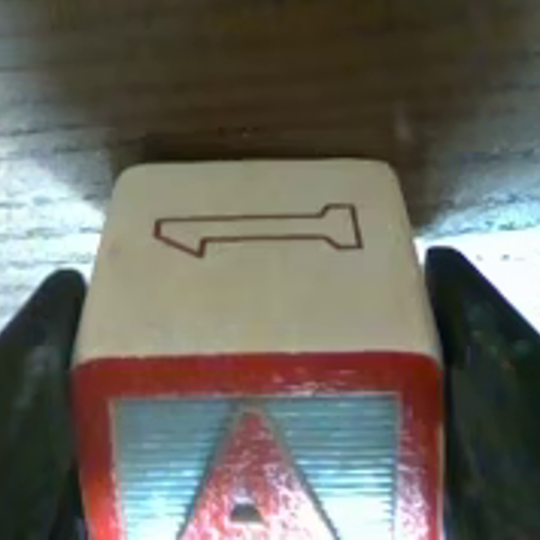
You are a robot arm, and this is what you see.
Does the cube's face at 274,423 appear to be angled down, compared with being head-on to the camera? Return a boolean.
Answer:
True
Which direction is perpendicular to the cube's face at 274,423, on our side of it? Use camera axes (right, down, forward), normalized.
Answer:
(0.01, 0.46, -0.89)
